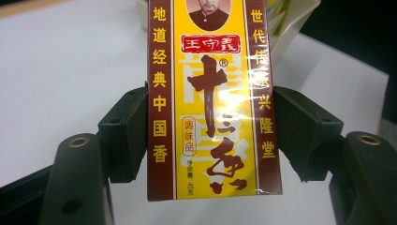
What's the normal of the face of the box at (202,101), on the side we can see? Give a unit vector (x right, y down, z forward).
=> [0.09, -0.16, -0.98]
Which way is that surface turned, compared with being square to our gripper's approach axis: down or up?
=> Up
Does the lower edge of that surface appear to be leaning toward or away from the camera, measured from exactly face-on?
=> Toward the camera
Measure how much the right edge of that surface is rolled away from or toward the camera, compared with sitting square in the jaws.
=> 5° away from the camera
